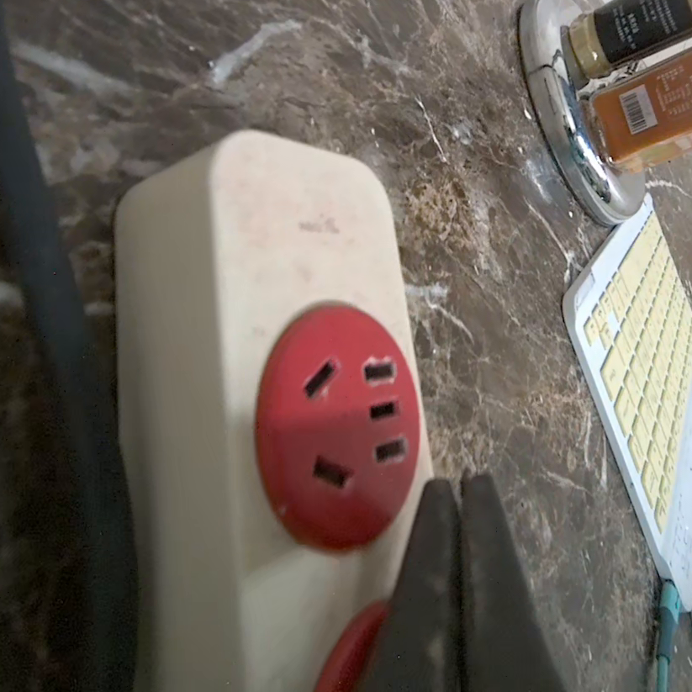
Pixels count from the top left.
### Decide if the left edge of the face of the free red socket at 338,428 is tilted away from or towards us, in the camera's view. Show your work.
Normal (right, down, forward): x=0.62, y=-0.18, z=-0.77
Result: towards

